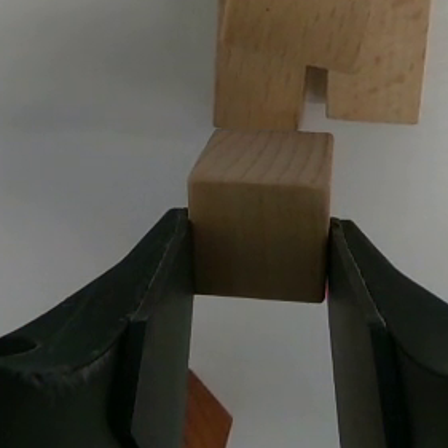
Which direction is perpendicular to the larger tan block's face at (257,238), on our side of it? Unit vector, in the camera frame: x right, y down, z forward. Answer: [-0.19, 0.48, -0.86]
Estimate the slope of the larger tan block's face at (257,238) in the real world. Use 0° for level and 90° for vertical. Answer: 5 degrees
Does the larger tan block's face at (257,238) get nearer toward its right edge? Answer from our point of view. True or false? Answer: True
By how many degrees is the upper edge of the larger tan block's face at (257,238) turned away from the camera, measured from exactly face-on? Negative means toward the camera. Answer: -30
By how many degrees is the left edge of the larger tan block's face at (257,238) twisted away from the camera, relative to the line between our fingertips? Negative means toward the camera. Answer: 8
